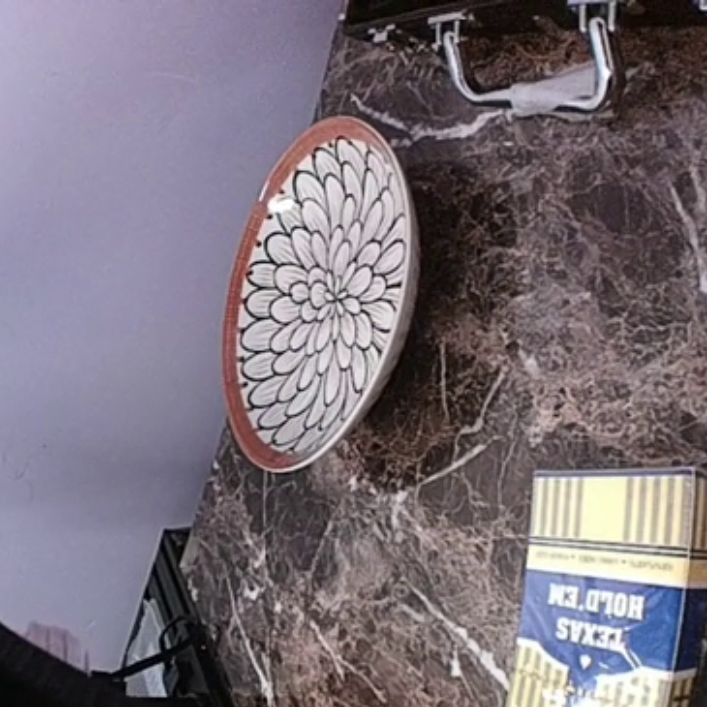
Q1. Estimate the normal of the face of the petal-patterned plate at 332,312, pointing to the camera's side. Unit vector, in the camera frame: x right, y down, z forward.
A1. (-0.81, -0.18, -0.55)

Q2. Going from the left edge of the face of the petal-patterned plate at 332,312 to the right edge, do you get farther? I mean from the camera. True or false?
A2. False.

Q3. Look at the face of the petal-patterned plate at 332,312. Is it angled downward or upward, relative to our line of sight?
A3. Upward.

